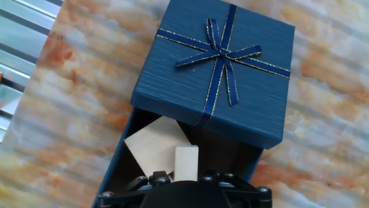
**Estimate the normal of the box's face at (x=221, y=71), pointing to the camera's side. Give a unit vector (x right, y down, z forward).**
x=0.16, y=-0.37, z=-0.91

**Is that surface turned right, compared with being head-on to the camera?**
yep

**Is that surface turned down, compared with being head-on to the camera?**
nope

